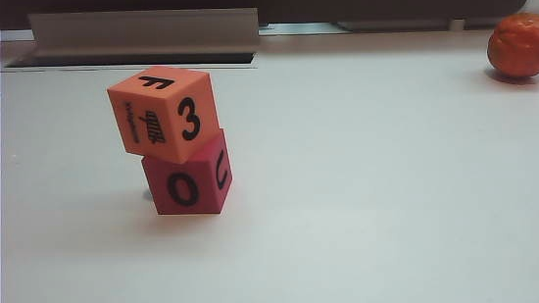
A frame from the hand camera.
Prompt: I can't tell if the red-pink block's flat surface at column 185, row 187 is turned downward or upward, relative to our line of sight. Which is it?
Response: Downward

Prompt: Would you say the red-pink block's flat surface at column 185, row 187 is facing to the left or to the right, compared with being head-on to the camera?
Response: To the left

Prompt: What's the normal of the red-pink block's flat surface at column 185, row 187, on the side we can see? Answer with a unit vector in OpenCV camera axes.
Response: (-0.12, 0.51, -0.85)

